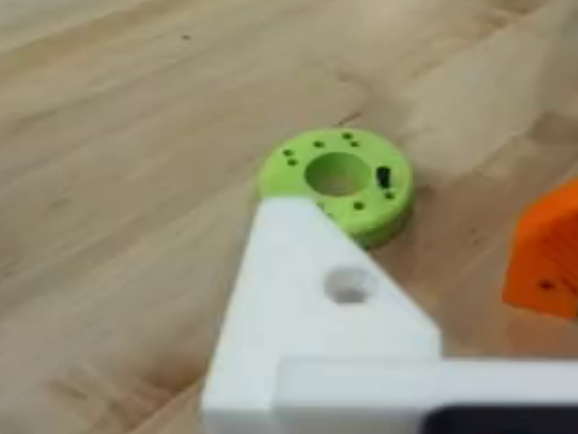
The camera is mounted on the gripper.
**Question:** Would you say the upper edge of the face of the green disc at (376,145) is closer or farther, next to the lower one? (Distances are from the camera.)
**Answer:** Farther.

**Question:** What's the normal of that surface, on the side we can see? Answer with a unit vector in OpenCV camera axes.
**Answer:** (-0.06, -0.69, -0.72)

